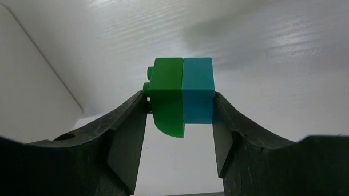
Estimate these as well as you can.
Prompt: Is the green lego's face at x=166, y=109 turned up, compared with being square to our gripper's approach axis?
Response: yes

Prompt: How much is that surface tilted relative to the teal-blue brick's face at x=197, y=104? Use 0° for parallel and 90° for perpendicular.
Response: 1 degree

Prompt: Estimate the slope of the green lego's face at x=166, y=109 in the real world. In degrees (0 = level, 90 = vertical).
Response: 6 degrees

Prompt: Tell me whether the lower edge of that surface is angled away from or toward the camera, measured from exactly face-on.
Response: away

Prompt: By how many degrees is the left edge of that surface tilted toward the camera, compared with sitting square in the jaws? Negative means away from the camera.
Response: -3

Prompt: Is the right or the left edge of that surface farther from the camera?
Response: left

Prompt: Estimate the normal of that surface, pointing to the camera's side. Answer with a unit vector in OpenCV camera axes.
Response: x=-0.11, y=0.66, z=-0.74

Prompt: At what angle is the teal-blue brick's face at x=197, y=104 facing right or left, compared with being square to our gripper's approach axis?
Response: 2 degrees left

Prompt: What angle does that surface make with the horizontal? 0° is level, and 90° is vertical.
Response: 6 degrees

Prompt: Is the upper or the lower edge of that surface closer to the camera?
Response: upper

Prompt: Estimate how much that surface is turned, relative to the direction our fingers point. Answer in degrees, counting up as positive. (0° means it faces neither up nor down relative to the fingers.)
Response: 17

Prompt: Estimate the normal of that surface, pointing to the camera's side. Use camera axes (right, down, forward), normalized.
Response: x=-0.09, y=0.65, z=-0.75

